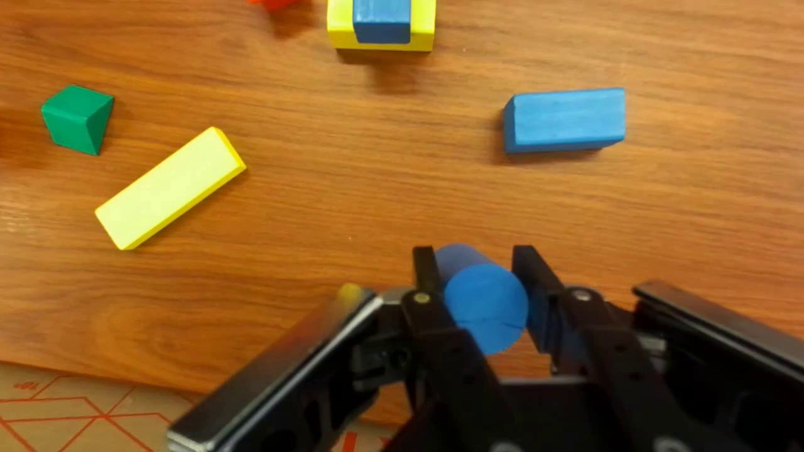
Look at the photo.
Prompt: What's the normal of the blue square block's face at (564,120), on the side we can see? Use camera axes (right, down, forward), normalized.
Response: x=-0.06, y=0.05, z=-1.00

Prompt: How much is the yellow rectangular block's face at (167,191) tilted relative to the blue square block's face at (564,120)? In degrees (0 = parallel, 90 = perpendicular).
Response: 3°

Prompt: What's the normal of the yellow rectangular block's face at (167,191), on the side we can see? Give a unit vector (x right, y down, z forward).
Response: x=-0.02, y=0.03, z=-1.00

